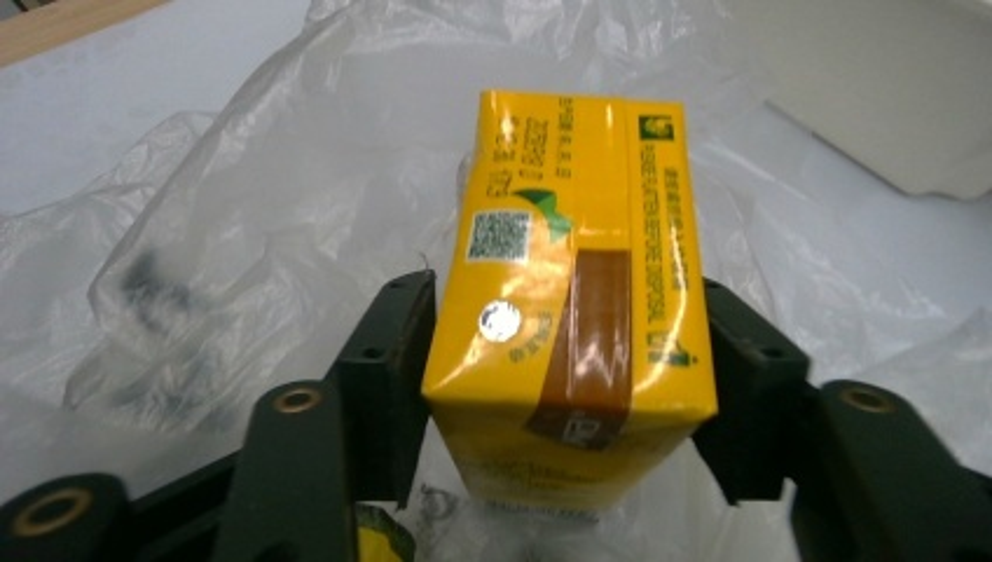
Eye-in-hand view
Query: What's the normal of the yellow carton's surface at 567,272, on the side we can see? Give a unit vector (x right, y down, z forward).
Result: [0.00, -0.42, -0.91]
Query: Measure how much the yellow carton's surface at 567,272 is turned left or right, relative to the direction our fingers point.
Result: 0°
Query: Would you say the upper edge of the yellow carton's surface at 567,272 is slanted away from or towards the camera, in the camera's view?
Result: away from the camera
